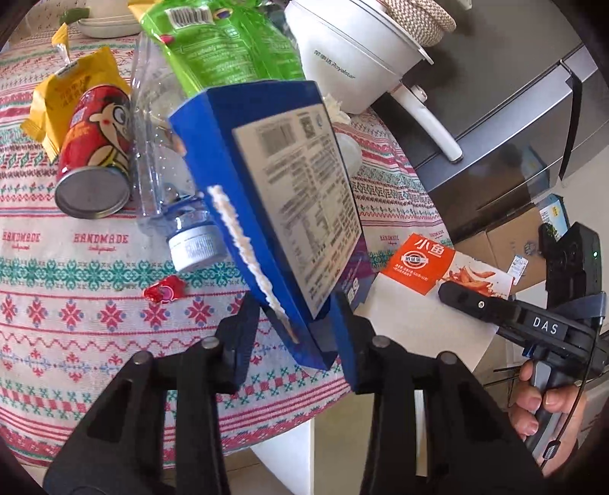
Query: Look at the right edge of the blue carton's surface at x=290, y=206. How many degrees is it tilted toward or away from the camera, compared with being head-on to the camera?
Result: away from the camera by 52°
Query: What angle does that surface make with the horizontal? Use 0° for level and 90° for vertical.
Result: 28°
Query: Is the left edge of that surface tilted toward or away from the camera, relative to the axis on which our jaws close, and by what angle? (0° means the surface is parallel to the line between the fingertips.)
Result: toward the camera by 52°
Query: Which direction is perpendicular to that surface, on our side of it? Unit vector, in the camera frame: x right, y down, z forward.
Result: [0.82, 0.02, -0.57]
